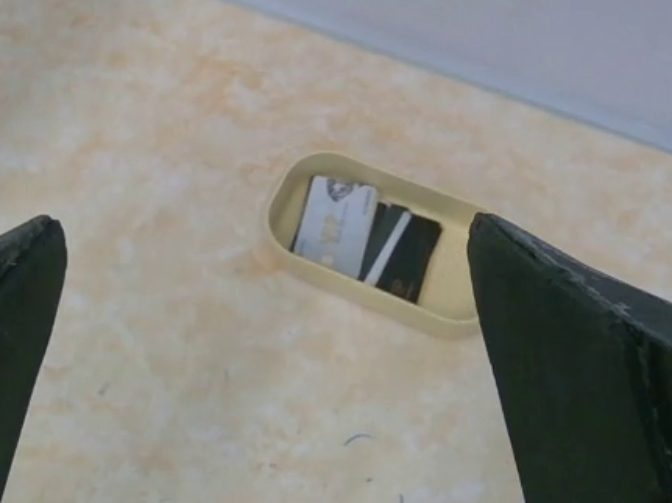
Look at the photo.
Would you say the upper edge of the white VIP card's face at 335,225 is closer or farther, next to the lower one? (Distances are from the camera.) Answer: farther
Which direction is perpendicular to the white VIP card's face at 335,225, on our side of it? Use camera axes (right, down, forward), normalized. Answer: [0.03, -0.43, -0.90]
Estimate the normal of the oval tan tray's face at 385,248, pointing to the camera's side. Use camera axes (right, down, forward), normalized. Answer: [0.15, -0.39, -0.91]
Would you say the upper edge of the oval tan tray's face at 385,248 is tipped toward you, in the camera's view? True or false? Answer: false
